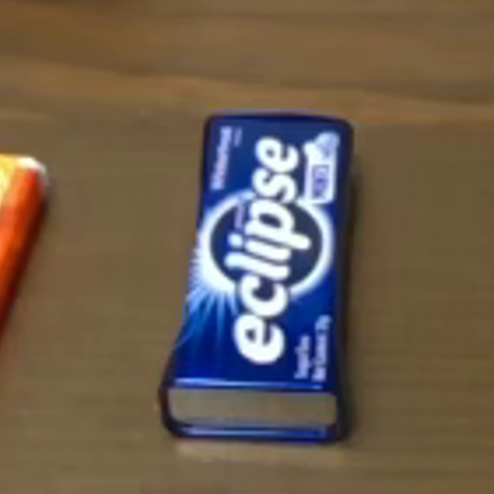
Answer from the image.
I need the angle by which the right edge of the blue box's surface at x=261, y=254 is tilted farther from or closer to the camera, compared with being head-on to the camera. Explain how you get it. Normal (right, down, forward): [-0.04, -0.59, -0.81]
Result: Closer by 3°
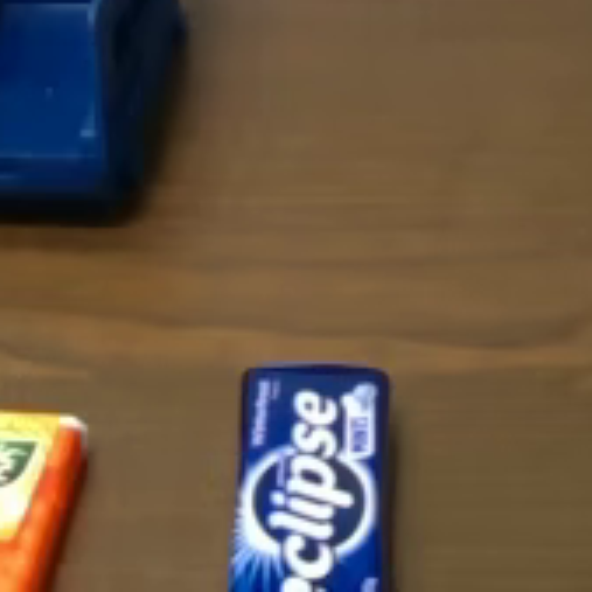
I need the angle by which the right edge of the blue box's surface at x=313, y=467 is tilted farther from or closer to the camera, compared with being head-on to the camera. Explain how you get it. Normal (right, down, forward): [-0.04, -0.71, -0.70]
Result: Closer by 2°
